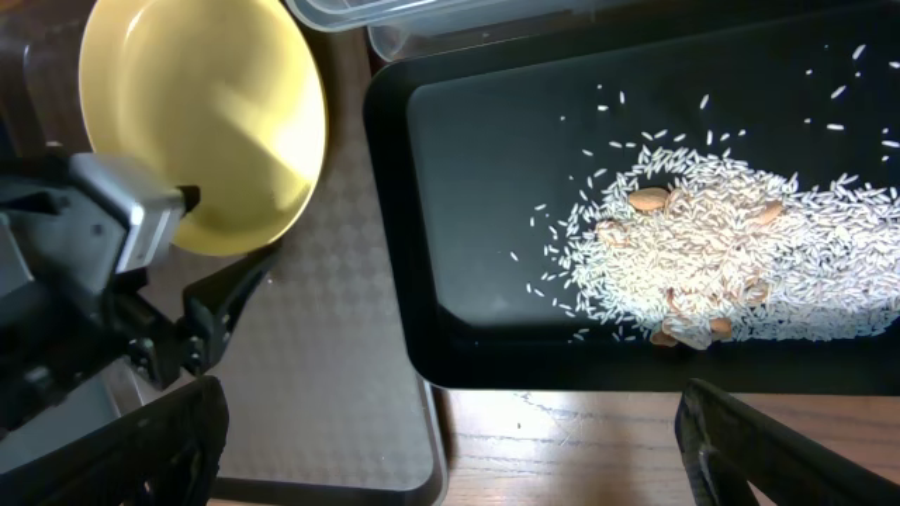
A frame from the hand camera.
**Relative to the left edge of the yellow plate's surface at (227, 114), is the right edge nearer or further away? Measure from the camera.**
nearer

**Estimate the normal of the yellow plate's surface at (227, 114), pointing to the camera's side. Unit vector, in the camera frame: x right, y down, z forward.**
x=-0.25, y=0.28, z=-0.92

